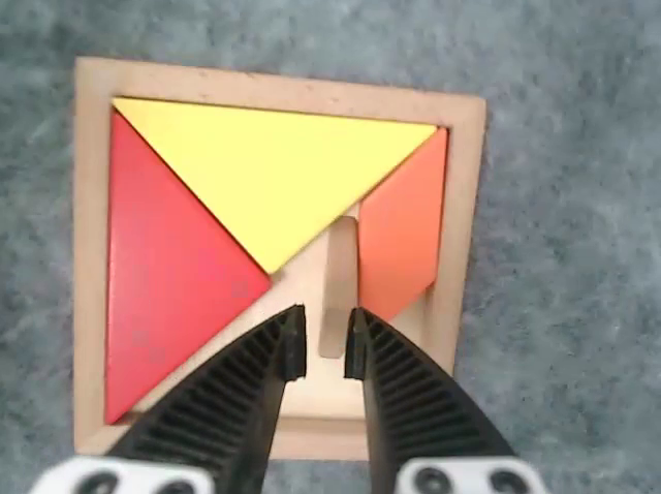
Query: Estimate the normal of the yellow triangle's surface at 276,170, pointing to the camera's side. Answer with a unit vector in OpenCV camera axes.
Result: x=0.06, y=0.11, z=-0.99
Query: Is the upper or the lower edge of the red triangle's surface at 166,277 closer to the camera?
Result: upper
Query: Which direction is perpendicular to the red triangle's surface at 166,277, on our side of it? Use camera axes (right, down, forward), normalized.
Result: x=0.04, y=0.14, z=-0.99
